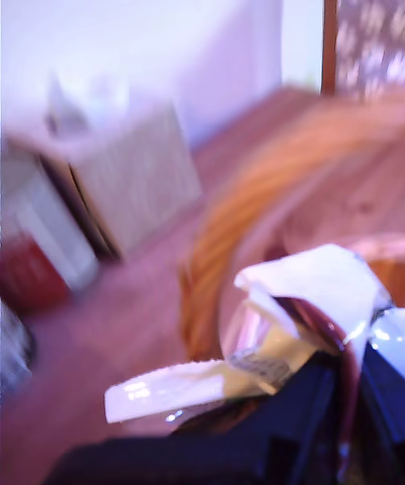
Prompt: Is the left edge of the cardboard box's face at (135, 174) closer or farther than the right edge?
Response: Closer

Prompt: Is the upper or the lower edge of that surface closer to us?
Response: Upper

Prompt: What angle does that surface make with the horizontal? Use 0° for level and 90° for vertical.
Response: 89°

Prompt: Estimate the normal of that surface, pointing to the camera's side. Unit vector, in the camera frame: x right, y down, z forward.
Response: (0.70, 0.35, -0.63)

